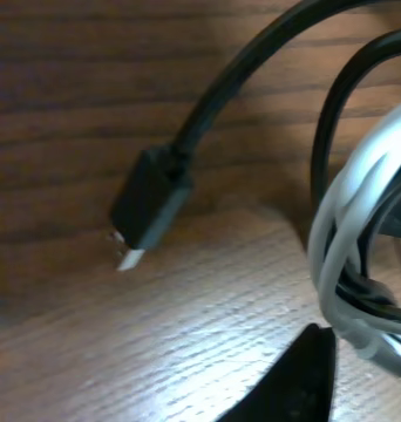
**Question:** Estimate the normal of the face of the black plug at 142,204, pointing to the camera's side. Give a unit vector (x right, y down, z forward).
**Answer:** [-0.70, 0.07, -0.71]

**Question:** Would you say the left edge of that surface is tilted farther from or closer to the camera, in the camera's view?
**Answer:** Farther from the camera

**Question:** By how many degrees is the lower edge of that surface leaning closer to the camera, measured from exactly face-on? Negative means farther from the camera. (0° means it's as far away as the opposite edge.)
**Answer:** -6

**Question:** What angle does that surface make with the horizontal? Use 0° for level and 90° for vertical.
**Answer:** 49 degrees

